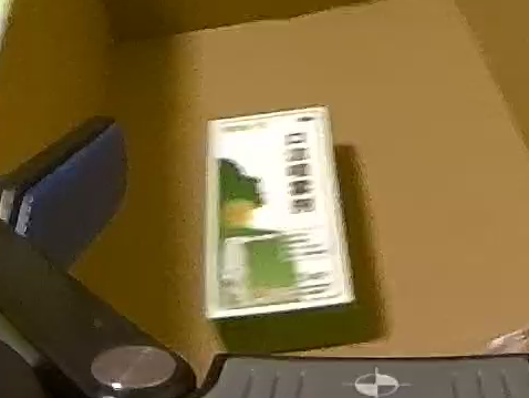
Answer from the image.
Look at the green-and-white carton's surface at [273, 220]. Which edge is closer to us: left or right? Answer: Right
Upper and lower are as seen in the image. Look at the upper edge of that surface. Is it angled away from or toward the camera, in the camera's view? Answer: Away
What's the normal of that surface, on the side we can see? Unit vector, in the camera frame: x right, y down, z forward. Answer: (-0.16, -0.65, -0.74)
